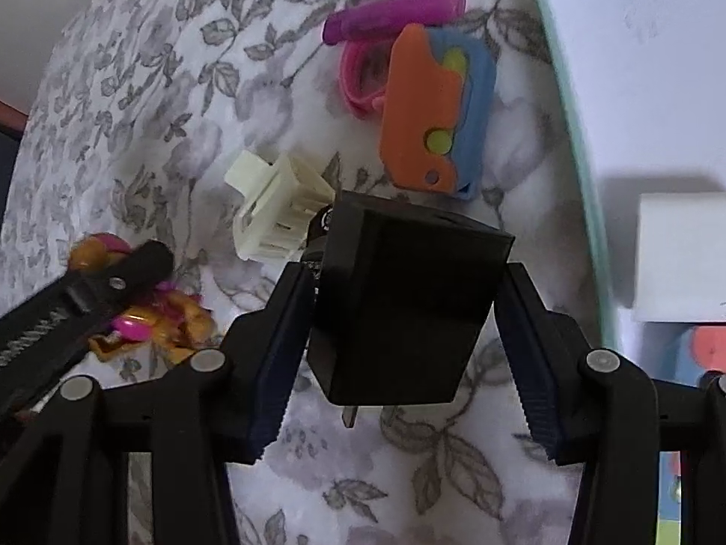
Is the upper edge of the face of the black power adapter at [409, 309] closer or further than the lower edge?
Closer
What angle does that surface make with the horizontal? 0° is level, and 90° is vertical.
54 deg
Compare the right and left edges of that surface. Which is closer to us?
Left
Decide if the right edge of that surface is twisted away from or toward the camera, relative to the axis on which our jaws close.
Away
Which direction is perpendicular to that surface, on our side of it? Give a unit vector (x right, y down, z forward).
x=0.22, y=0.35, z=-0.91
